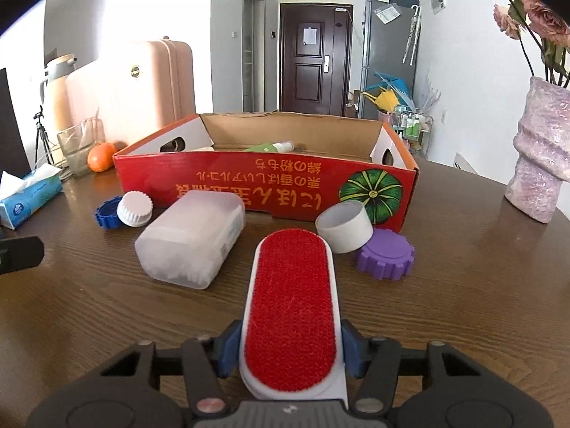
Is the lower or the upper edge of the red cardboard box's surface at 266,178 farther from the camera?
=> Lower.
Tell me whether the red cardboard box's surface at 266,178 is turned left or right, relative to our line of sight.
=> Left.
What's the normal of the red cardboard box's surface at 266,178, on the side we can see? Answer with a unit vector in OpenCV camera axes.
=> (-0.19, 0.54, -0.82)
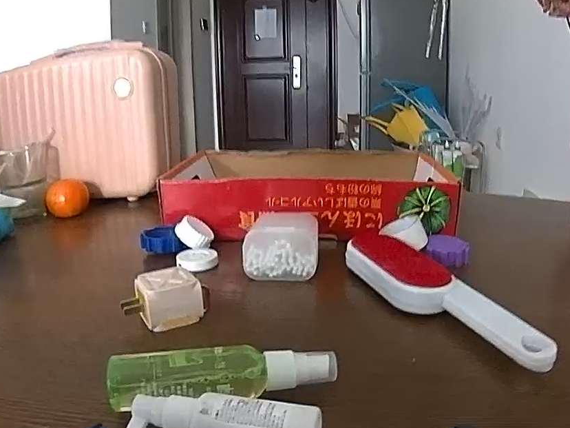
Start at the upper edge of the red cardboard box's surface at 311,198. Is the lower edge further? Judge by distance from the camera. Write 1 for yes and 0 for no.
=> 1
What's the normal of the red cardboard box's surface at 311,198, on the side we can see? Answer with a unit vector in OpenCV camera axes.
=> (-0.06, 0.29, -0.96)
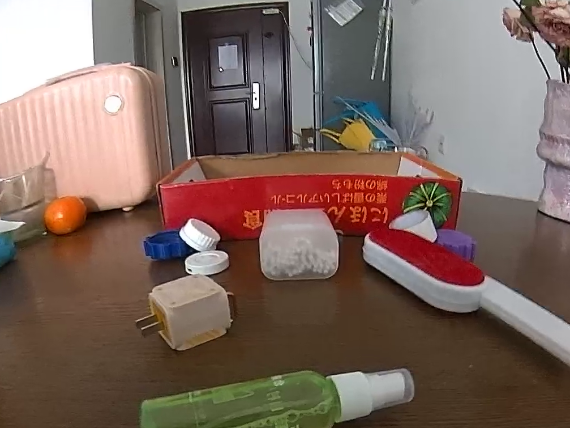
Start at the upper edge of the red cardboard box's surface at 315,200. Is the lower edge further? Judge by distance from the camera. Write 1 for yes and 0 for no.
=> 1
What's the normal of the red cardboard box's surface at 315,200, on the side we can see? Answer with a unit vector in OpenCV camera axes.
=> (0.04, 0.30, -0.95)
